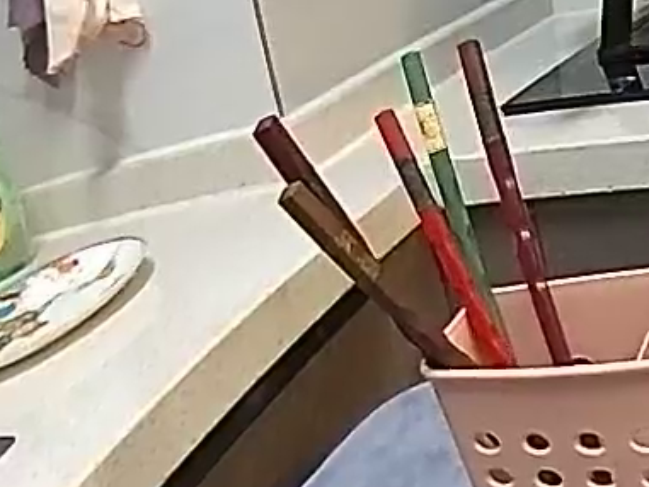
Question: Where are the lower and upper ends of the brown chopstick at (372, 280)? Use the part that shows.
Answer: (460, 377) and (287, 182)

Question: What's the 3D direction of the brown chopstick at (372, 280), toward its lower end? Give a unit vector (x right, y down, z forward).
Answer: [0.59, 0.63, 0.49]

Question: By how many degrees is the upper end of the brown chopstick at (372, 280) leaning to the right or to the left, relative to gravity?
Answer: 20 degrees to the left

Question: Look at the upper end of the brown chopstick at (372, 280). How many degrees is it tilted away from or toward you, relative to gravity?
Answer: 16 degrees toward me

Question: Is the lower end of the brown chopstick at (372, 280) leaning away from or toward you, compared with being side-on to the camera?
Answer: Away from me

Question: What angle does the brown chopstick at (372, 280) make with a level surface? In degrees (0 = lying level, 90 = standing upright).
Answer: 65 degrees

